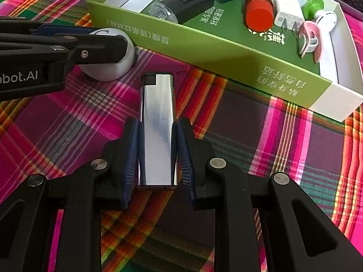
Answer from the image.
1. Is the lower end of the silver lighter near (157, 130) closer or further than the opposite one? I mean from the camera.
closer
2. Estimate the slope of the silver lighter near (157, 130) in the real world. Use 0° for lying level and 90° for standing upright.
2°
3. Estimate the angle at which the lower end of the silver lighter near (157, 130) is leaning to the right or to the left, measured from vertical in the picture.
0°
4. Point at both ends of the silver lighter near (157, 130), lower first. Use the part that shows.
(157, 187) and (157, 72)
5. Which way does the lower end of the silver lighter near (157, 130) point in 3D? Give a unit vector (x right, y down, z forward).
(0.05, 0.94, -0.33)
